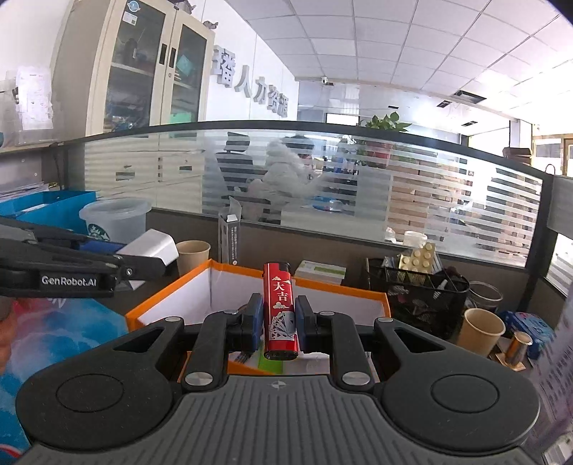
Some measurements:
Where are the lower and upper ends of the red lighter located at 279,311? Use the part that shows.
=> 282,360 and 277,262
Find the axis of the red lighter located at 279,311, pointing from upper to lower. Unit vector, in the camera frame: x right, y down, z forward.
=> [0.06, 0.70, -0.71]
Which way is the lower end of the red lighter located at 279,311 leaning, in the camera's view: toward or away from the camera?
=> toward the camera
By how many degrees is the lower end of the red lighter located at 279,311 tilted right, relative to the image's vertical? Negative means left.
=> 3
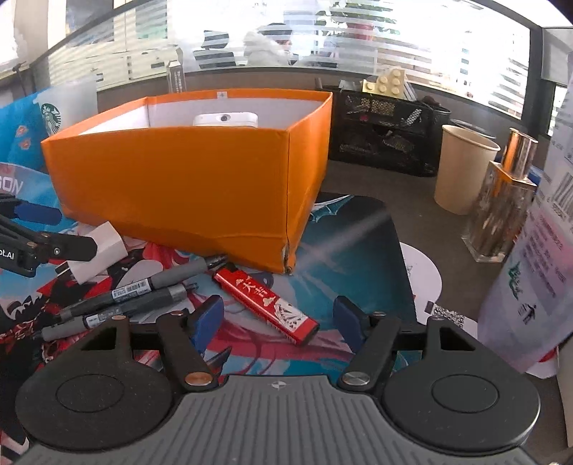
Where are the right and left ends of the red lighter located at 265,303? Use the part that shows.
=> 312,337 and 219,268
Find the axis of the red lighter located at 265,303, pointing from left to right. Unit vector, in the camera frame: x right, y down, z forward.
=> [0.76, 0.40, -0.52]
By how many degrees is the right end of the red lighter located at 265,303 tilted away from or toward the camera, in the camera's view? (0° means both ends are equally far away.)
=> toward the camera by 28 degrees
